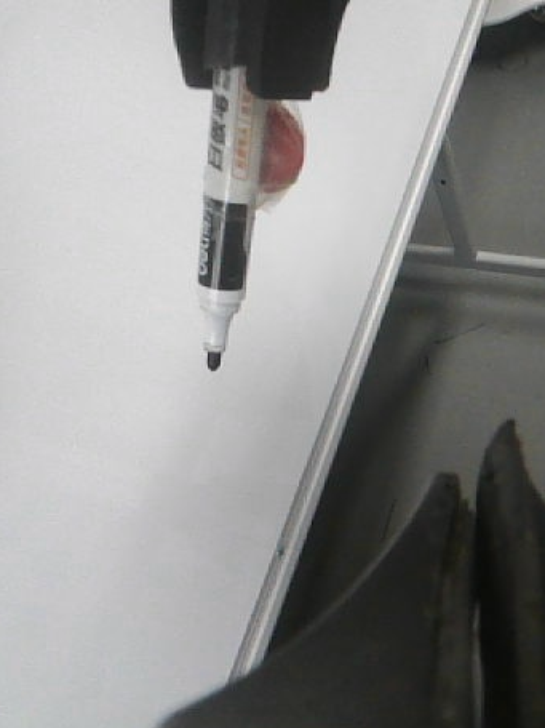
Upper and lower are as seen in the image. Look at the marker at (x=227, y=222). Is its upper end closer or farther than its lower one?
Closer.
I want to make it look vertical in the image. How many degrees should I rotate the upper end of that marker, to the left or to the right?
Turn it left by 7°.
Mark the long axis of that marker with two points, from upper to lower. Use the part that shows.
(x=245, y=68) and (x=210, y=370)
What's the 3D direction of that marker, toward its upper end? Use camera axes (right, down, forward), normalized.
(0.13, -0.84, -0.52)
